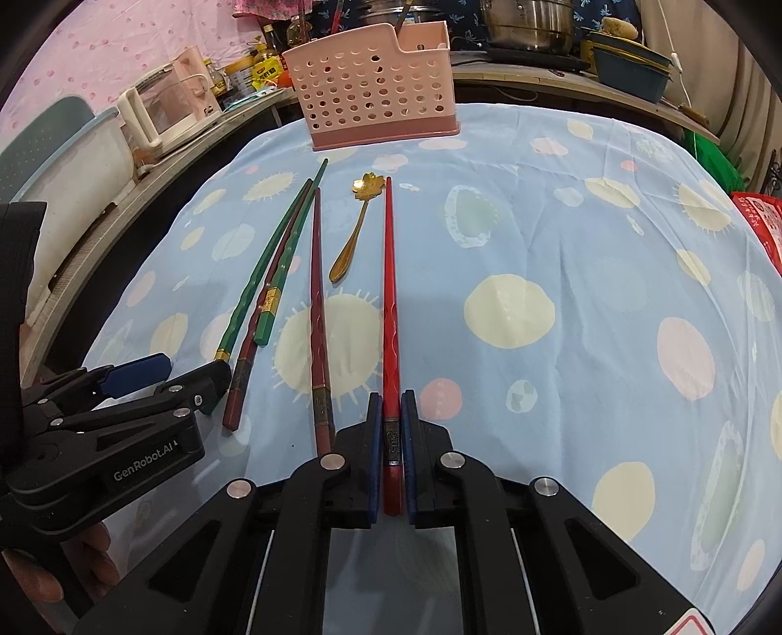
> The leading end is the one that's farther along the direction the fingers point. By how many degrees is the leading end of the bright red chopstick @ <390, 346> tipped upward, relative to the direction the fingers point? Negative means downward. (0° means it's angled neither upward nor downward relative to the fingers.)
37
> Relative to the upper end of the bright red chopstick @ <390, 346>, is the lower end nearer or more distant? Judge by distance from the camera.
nearer
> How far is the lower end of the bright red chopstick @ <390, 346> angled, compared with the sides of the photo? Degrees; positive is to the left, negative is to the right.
-1
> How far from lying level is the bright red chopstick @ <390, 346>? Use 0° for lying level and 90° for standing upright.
3°
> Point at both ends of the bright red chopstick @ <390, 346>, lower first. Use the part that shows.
<393, 515> and <388, 177>
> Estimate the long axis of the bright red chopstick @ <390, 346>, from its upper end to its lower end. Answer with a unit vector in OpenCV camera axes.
x=0.01, y=0.77, z=-0.64
